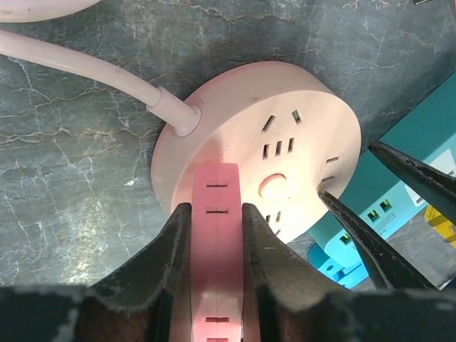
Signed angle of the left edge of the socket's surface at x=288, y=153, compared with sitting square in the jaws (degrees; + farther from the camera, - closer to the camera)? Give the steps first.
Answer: Normal (right, down, forward): (0.42, 0.57, -0.71)
Line between the fingertips: (1.00, -0.01, 0.02)
Result: -24
